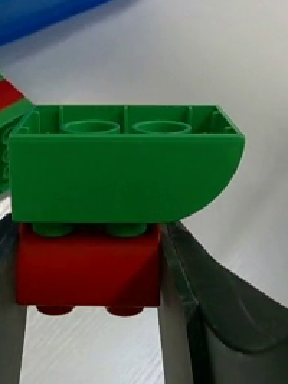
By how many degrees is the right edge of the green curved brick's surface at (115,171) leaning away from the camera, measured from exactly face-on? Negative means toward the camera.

0

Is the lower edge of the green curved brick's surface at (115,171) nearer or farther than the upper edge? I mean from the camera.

Farther

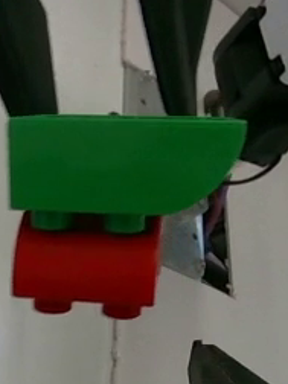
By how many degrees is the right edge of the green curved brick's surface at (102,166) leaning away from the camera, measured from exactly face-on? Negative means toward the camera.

-7

